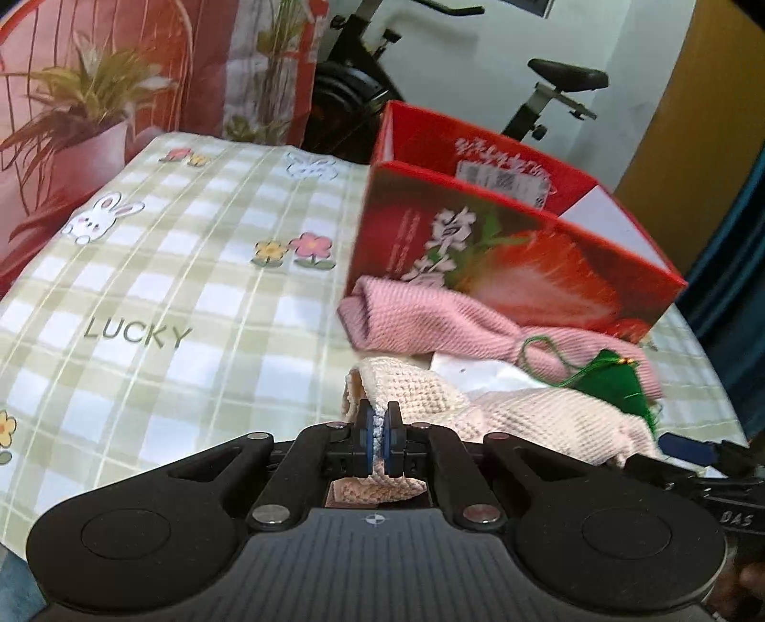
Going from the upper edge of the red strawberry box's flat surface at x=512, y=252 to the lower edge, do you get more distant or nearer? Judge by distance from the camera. More distant
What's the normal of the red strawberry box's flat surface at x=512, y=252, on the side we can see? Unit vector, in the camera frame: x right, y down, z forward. [-0.06, 0.68, -0.73]
